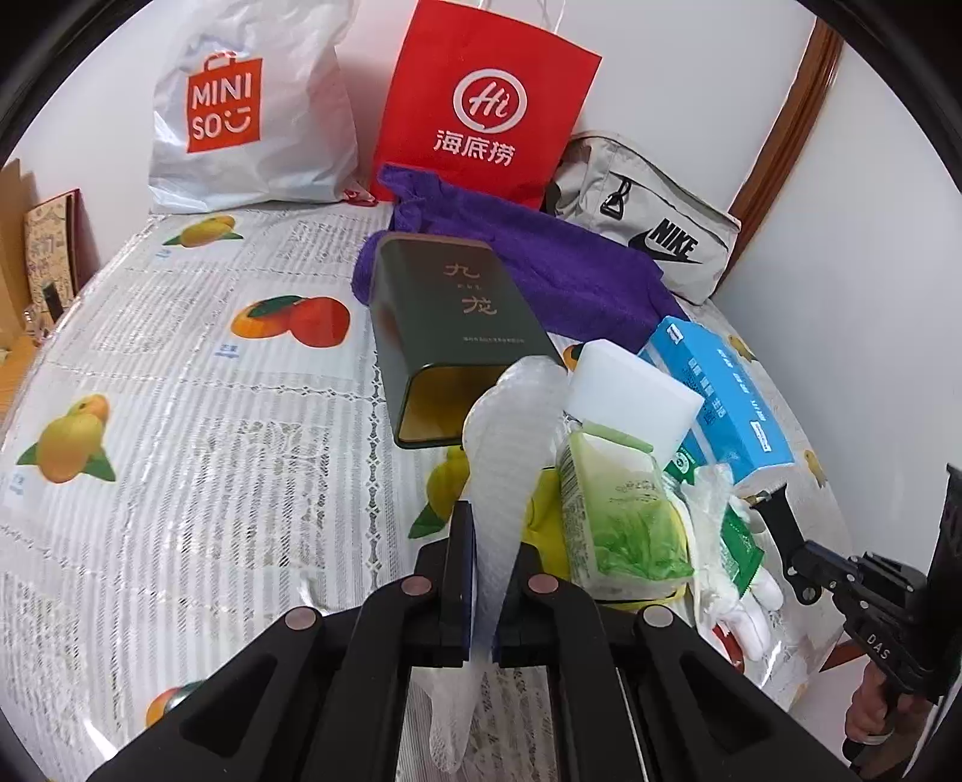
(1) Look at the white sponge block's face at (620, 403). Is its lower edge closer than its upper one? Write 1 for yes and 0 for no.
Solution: 0
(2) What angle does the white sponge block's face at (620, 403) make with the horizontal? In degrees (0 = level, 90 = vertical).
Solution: 69°
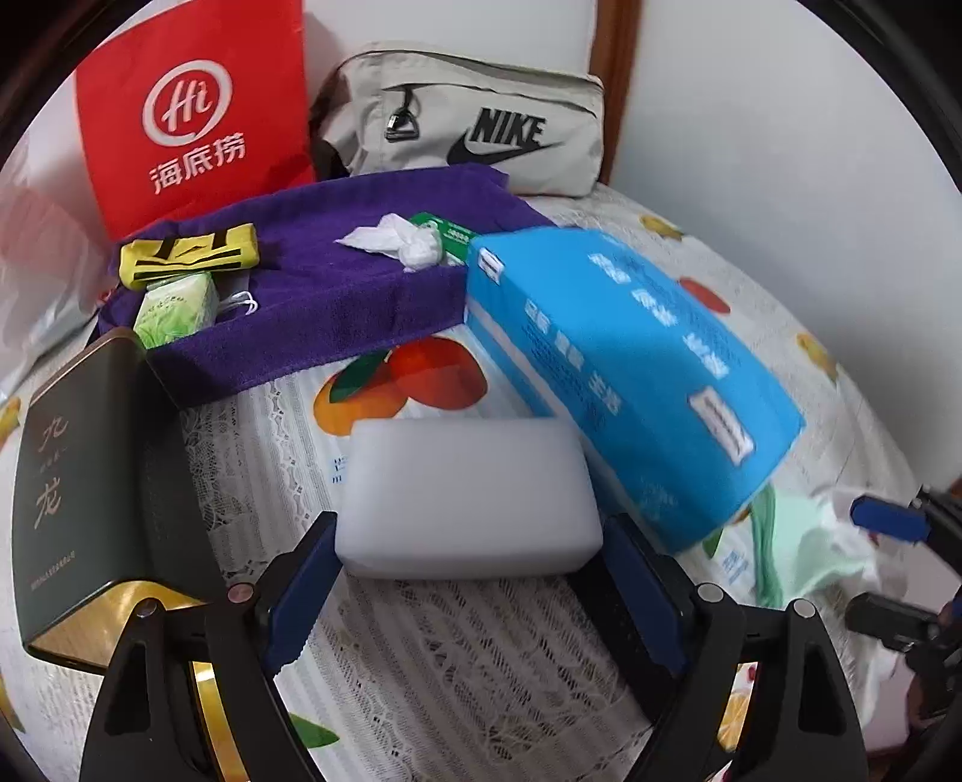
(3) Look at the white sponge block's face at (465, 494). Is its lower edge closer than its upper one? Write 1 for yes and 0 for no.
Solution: 1
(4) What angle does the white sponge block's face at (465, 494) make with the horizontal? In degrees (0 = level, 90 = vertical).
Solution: 1°
